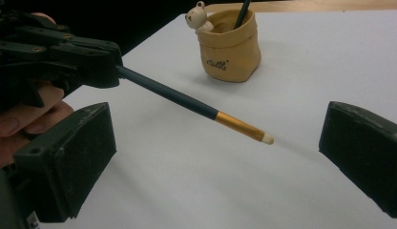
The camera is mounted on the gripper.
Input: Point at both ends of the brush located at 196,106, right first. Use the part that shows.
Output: 273,142 and 116,69
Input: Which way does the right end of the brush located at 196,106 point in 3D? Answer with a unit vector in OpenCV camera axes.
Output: (0.91, 0.42, 0.03)
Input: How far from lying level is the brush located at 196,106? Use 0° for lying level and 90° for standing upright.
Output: 37°
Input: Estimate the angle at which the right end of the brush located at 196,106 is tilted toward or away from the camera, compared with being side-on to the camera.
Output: 0°
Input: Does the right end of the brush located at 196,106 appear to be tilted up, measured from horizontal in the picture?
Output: nope
